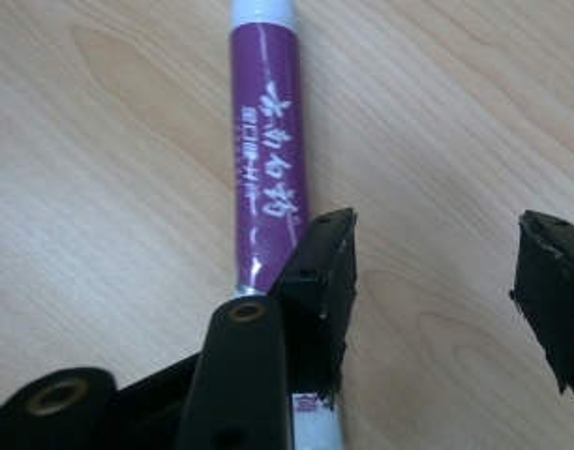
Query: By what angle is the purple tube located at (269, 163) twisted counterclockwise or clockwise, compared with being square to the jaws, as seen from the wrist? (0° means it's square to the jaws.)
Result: 5 degrees counterclockwise
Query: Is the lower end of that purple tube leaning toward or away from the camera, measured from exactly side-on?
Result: toward the camera
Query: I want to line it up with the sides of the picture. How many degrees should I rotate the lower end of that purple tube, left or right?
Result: turn it 1 degree left
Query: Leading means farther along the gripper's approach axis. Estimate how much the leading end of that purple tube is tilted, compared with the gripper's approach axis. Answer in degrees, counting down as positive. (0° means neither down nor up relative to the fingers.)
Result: -64
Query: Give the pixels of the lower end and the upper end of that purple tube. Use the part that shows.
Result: (272, 292) and (266, 23)
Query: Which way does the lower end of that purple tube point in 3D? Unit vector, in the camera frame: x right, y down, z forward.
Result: [0.03, 0.99, -0.16]
